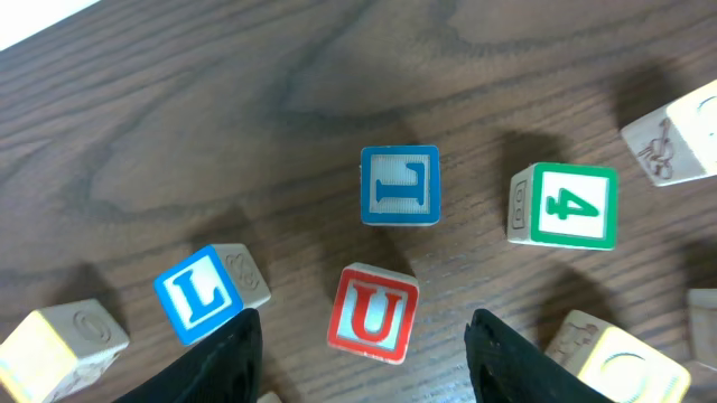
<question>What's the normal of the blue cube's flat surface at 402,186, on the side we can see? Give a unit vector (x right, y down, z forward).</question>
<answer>(-0.12, -0.11, -0.99)</answer>
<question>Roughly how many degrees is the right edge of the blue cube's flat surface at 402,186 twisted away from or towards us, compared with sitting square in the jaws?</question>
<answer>Towards by 6 deg</answer>
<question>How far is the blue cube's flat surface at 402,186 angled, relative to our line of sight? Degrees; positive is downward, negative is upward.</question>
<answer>-9</answer>
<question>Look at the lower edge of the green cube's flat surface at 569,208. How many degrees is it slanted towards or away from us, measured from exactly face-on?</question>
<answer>Towards by 5 deg</answer>
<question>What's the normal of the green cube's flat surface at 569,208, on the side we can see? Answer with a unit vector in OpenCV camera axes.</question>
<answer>(-0.13, -0.10, -0.99)</answer>
